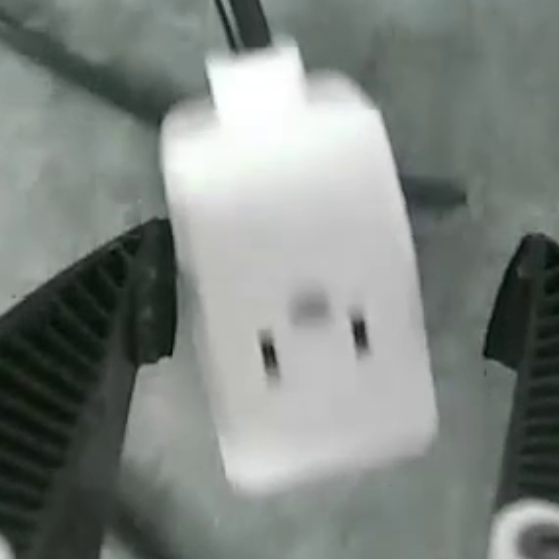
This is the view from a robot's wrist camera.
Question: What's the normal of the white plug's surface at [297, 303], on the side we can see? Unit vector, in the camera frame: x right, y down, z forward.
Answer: (0.06, 0.27, -0.96)

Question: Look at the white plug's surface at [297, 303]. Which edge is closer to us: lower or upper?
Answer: upper

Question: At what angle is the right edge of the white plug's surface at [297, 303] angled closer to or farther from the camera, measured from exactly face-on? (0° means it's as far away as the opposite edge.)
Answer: farther by 5 degrees

